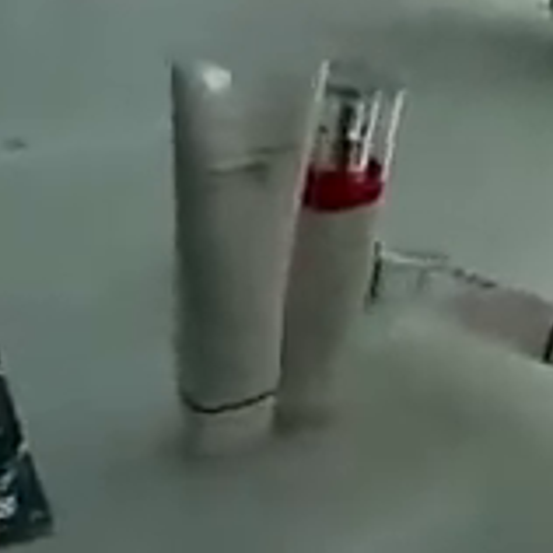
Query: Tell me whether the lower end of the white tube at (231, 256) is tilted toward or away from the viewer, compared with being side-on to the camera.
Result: Away.
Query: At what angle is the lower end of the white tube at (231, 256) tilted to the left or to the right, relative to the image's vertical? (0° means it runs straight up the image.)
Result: 3 degrees left.
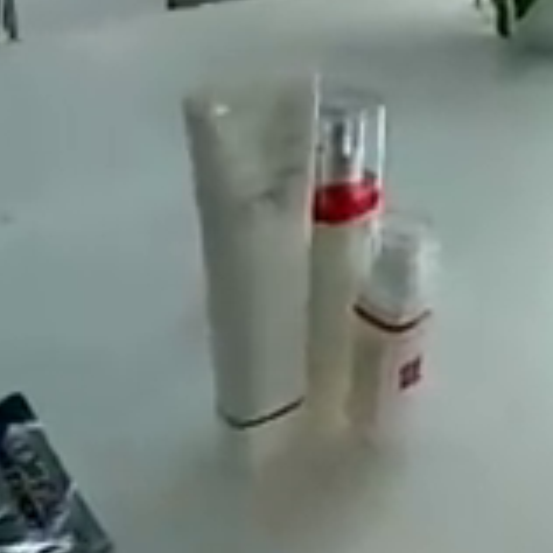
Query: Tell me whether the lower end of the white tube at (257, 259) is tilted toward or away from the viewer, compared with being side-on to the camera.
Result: Away.
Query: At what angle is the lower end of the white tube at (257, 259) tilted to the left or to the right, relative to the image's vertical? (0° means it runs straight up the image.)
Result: 2 degrees right.
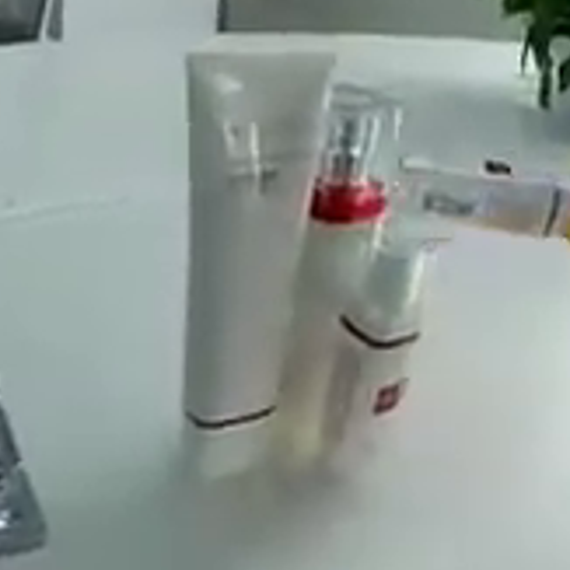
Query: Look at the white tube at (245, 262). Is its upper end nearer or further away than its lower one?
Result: Nearer.
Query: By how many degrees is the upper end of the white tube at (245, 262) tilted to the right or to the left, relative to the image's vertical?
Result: 6 degrees right.
